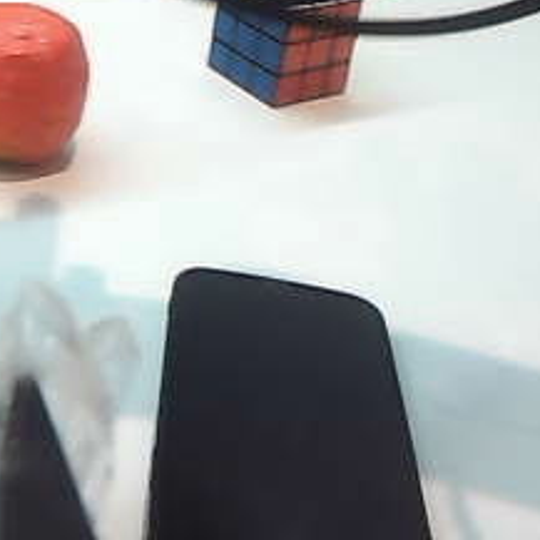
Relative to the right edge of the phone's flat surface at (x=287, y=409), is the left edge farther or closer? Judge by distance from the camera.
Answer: Closer
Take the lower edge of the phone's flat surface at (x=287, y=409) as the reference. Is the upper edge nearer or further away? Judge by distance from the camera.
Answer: Further away
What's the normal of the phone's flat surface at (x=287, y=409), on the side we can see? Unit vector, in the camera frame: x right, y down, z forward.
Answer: (0.20, -0.82, -0.53)
